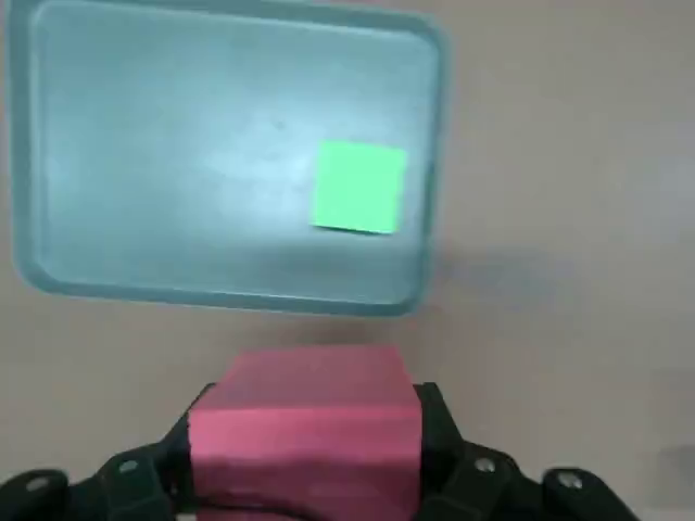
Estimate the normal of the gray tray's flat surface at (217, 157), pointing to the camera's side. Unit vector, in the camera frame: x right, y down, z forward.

x=0.03, y=0.14, z=-0.99

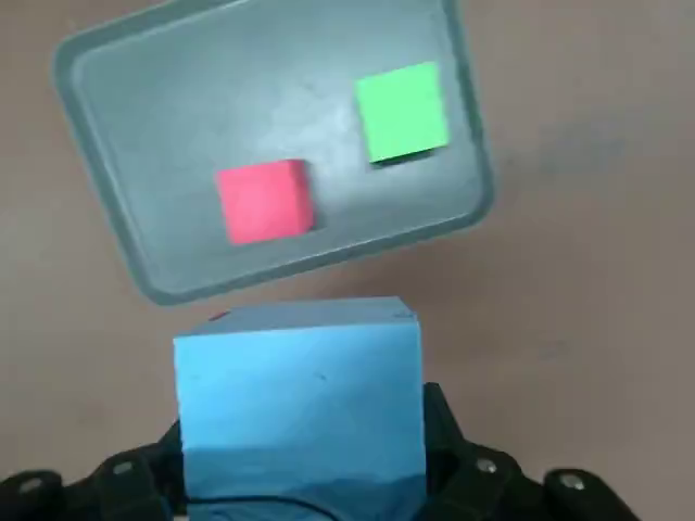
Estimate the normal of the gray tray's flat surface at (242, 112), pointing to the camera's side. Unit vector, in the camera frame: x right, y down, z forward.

x=-0.04, y=0.22, z=-0.97

